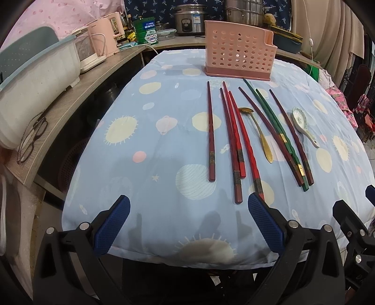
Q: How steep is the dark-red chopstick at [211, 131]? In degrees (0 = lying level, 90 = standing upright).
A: 1°
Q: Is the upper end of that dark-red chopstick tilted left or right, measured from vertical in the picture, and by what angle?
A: 2° left
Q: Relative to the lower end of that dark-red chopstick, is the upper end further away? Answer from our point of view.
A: yes
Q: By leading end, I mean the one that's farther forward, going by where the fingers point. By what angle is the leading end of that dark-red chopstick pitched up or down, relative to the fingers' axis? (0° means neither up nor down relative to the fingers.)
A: 39° up
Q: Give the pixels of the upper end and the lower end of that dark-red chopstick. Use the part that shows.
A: [208, 81] and [212, 181]
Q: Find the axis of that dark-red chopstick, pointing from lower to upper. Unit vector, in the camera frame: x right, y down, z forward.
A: [0.08, -0.81, 0.58]
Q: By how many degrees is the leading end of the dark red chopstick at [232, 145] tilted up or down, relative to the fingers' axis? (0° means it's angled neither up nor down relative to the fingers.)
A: 38° up
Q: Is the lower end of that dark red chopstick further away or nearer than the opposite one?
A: nearer
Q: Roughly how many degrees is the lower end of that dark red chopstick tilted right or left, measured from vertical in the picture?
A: 9° right
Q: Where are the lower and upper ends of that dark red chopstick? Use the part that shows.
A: [239, 203] and [220, 87]
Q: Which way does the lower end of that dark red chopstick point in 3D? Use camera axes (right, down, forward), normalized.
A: [-0.07, 0.81, -0.59]
